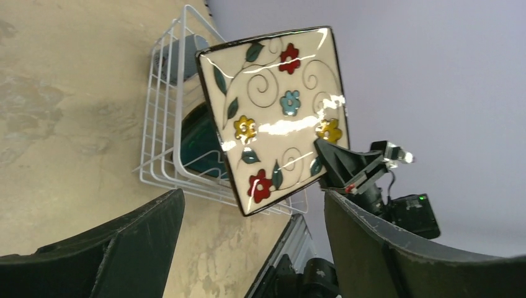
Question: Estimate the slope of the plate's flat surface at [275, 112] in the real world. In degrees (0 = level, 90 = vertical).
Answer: 37°.

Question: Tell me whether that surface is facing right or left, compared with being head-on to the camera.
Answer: Right.

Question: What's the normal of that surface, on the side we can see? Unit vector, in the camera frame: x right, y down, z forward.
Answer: x=0.56, y=0.13, z=-0.82

